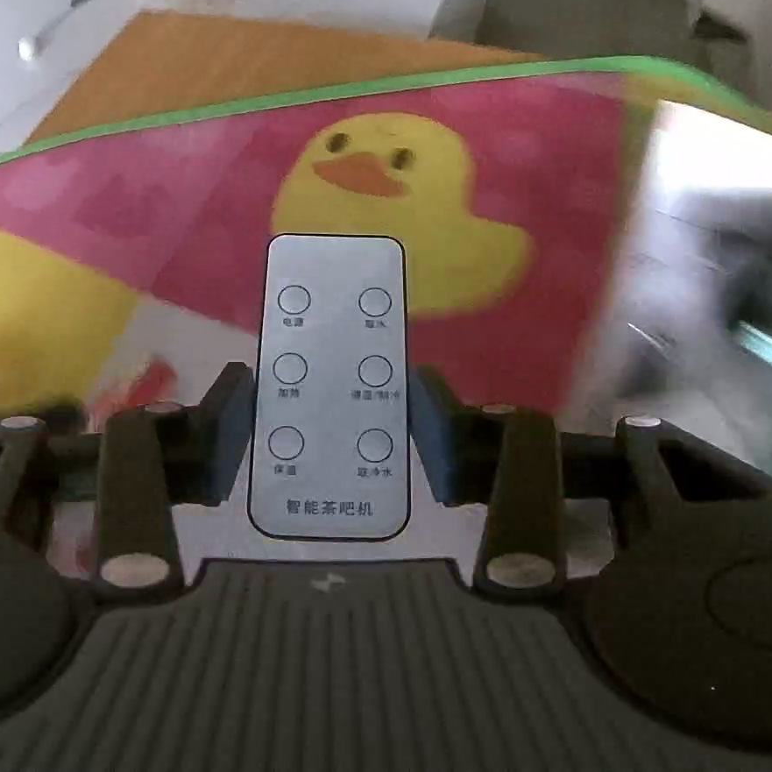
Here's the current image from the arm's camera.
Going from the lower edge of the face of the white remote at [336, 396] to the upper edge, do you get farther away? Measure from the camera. Yes
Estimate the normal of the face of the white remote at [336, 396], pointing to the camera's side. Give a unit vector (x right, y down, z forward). [0.06, -0.29, -0.95]
